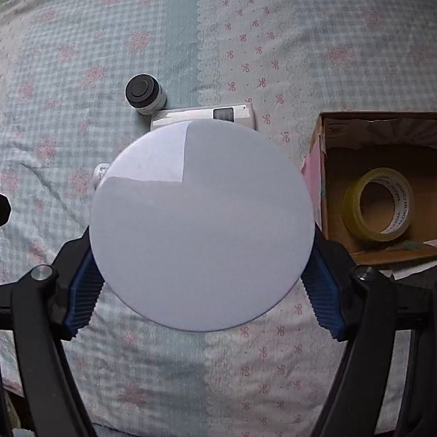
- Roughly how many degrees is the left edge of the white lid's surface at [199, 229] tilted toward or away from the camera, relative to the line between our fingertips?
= Away by 4 degrees
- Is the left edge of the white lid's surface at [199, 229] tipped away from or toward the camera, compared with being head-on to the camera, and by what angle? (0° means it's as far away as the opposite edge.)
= Away by 4 degrees
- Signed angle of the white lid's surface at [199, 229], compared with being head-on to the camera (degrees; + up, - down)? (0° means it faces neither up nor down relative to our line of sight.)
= 10
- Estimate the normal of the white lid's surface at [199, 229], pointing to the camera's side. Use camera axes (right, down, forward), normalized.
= (-0.01, -0.20, -0.98)
